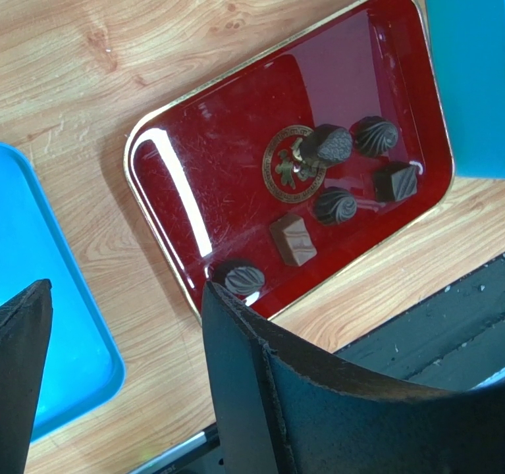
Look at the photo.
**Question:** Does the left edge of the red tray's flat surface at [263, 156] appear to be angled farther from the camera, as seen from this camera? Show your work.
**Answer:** Normal (right, down, forward): x=0.53, y=0.17, z=-0.83
Result: no

